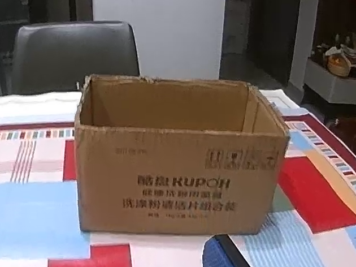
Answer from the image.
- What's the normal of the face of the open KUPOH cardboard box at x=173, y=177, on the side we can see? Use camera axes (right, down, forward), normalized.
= (0.09, 0.51, -0.86)
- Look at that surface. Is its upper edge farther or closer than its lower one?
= Closer
